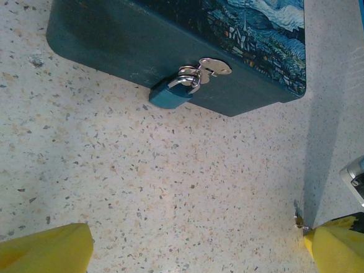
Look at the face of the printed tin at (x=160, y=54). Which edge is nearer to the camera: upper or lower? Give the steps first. Normal (right, down, forward): [-0.10, 0.97, -0.23]
Result: The upper edge
